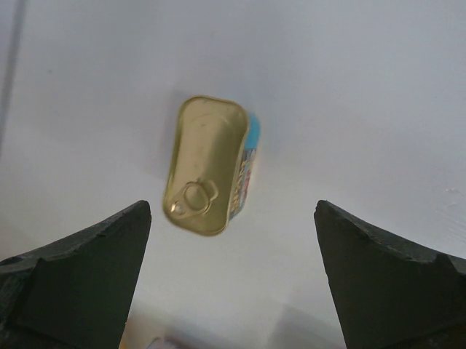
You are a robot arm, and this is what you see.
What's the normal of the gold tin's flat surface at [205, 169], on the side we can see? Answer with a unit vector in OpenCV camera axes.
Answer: (-0.30, 0.14, -0.94)
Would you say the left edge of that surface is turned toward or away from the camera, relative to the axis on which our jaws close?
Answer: away
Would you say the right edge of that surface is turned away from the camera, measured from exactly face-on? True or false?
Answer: false
